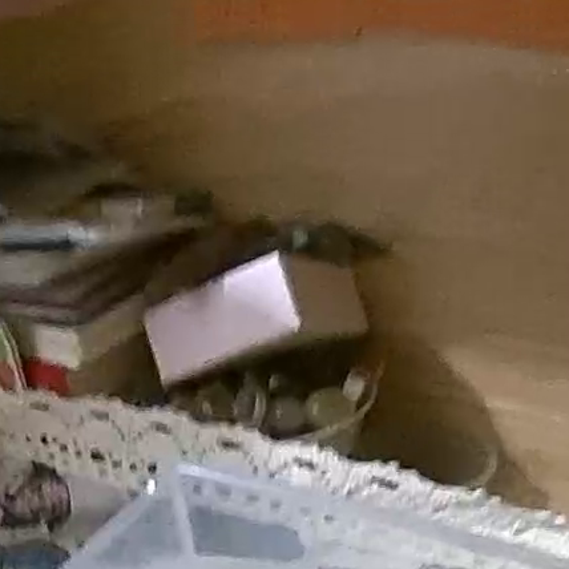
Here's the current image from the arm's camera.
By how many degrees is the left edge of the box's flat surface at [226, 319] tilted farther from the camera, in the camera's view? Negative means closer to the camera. 30
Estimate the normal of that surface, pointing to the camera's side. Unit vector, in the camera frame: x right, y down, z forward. x=-0.44, y=0.05, z=-0.89
